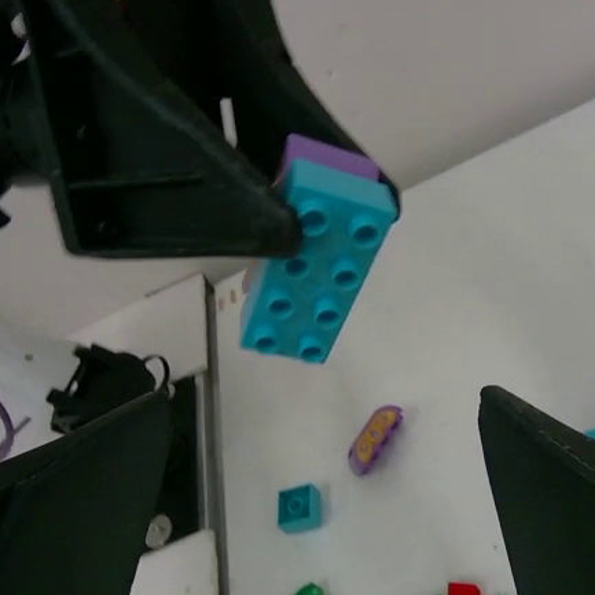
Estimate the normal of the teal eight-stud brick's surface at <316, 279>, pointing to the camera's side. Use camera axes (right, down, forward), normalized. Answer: (0.03, 0.52, -0.86)
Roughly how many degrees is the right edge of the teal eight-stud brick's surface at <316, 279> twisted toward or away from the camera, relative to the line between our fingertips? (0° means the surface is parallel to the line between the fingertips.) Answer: 6 degrees away
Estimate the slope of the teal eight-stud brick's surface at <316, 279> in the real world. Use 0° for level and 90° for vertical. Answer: 80 degrees
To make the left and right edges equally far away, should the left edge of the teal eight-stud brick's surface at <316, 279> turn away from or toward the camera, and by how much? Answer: turn it 4 degrees away from the camera
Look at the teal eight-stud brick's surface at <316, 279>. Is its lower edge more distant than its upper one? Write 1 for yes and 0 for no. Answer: 1
